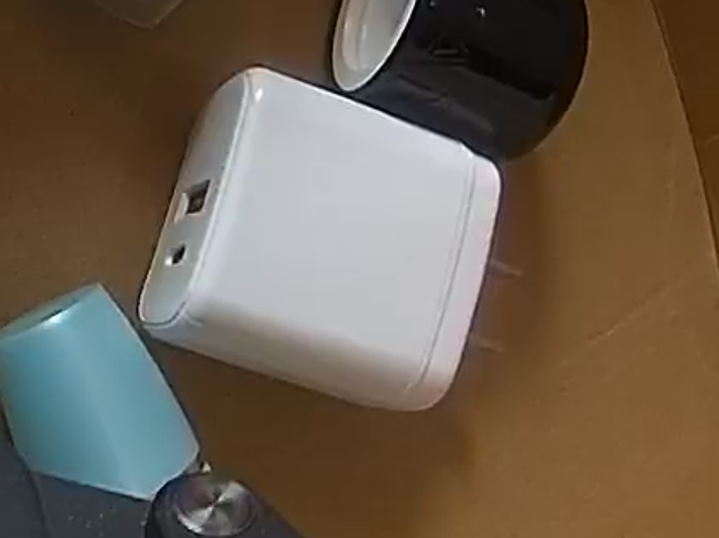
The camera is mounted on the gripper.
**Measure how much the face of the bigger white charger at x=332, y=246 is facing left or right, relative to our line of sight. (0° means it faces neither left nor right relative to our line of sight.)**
26° right

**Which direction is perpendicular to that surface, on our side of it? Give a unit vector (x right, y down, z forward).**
(0.46, -0.08, -0.89)

